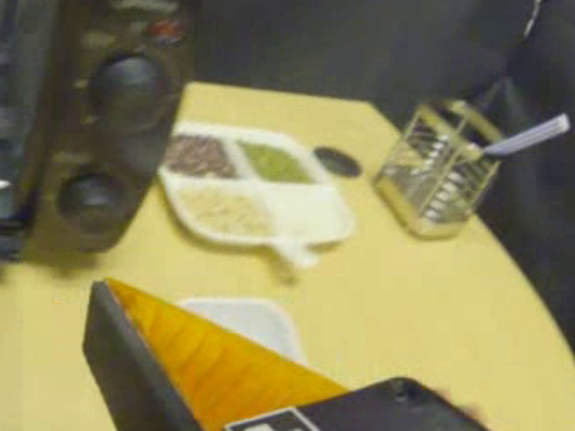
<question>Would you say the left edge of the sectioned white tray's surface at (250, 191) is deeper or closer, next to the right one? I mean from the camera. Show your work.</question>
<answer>Normal (right, down, forward): (0.41, -0.71, -0.57)
Result: Closer</answer>
